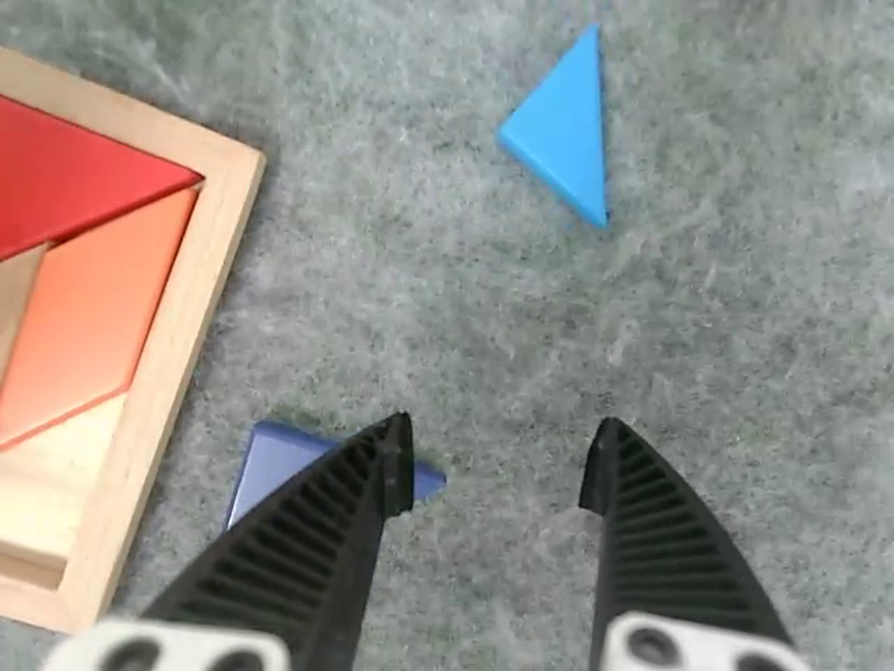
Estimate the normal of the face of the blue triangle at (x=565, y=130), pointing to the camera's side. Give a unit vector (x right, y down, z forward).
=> x=0.02, y=0.02, z=-1.00
